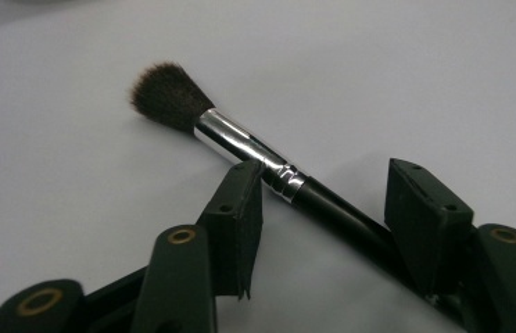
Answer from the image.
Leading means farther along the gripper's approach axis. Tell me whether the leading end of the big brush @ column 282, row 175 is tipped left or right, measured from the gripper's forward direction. left
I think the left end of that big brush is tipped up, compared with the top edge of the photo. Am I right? yep
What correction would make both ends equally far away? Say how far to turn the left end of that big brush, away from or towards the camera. turn it towards the camera by 15 deg
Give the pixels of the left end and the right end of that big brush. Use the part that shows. column 142, row 73 and column 420, row 276
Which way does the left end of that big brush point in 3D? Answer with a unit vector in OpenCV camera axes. x=-0.77, y=-0.57, z=0.28
